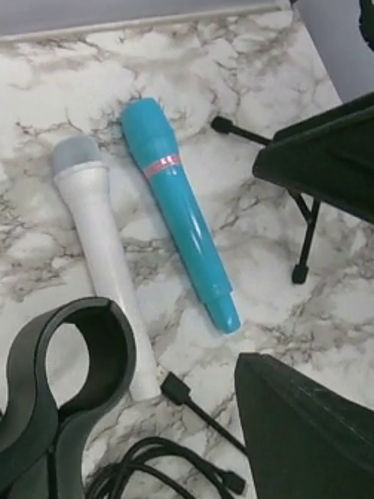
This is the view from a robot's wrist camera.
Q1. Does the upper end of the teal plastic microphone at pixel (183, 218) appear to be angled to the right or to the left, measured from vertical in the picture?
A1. left

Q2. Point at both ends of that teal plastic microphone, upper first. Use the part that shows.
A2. (134, 101) and (232, 331)

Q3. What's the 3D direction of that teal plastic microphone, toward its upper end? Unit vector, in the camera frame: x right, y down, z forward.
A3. [-0.39, -0.92, -0.02]

